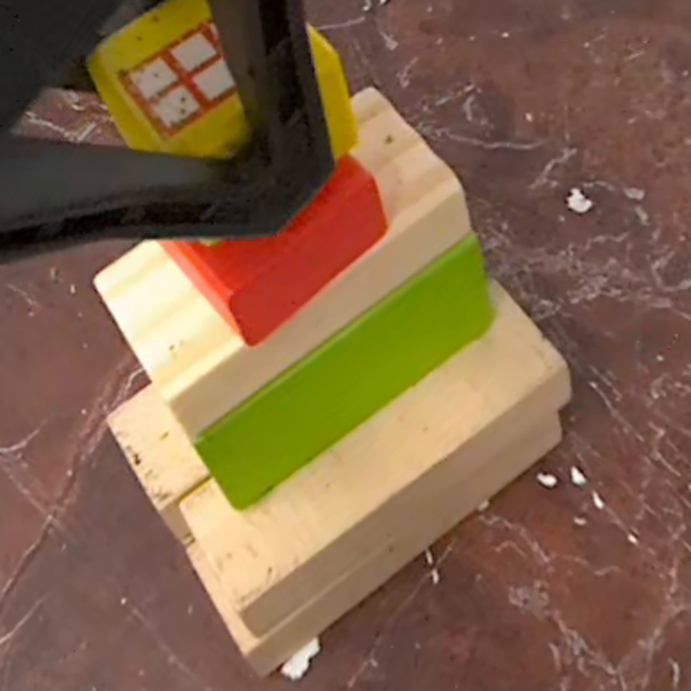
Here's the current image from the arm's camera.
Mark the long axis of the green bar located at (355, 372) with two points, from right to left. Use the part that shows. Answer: (492, 268) and (214, 480)
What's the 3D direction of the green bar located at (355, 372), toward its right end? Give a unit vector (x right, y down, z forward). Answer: (0.82, -0.57, 0.10)
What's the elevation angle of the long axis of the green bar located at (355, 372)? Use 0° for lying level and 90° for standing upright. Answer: 1 deg
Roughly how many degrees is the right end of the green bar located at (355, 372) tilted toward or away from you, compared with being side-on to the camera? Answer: 5 deg away
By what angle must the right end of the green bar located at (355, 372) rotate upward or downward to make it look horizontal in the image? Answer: Turn it 37 deg down
